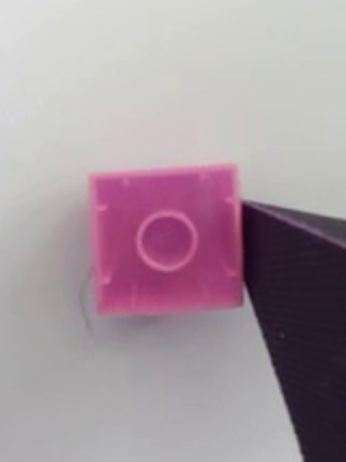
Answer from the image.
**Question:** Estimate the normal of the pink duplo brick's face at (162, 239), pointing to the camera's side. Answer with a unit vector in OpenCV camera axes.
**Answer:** x=0.09, y=0.20, z=-0.98

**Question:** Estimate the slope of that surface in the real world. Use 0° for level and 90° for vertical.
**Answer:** 5°.

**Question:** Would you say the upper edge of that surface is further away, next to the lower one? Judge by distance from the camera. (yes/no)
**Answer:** No.

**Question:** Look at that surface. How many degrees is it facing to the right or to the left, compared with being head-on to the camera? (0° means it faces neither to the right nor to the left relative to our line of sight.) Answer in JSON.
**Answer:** {"direction": "right", "degrees": 4}

